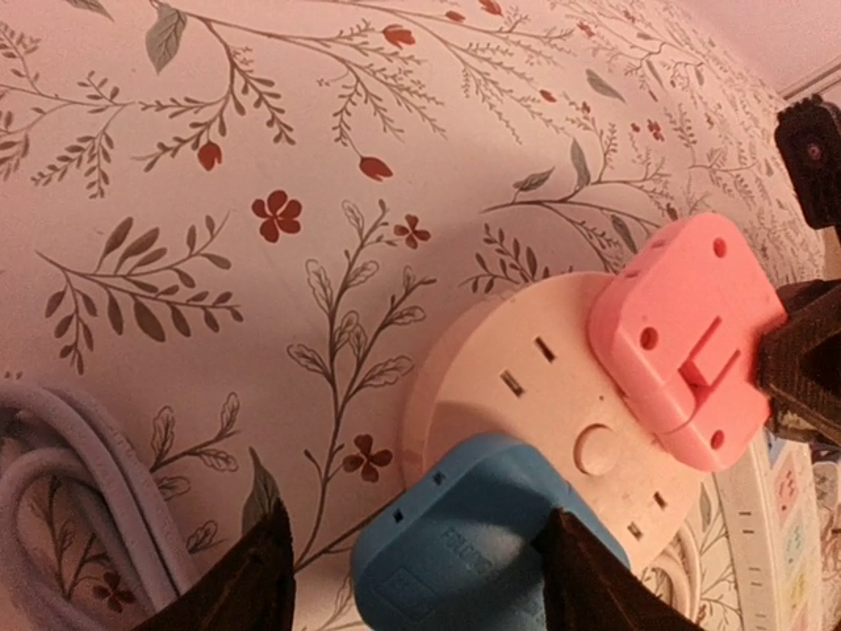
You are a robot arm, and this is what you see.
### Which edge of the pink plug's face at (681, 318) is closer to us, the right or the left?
left

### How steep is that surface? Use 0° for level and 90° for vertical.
21 degrees

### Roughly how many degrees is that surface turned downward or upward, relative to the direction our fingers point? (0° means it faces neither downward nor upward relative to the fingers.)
up by 28 degrees

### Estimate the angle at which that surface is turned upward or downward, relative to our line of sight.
up by 2 degrees

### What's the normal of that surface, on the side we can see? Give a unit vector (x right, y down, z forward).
(0.09, -0.04, -1.00)

